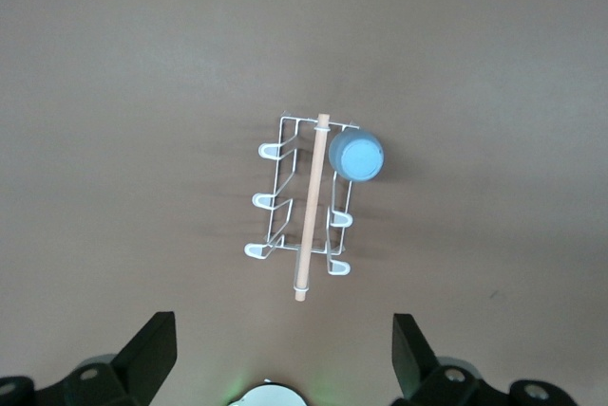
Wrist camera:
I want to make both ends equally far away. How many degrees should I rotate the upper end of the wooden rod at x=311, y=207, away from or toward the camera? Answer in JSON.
{"turn": "away", "degrees": 16}
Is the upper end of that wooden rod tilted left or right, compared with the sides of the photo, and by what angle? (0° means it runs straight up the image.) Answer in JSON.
{"direction": "right", "degrees": 8}
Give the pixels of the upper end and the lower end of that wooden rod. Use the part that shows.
x=324, y=114 and x=299, y=301
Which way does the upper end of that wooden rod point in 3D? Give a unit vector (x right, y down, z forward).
x=0.12, y=-0.96, z=-0.25
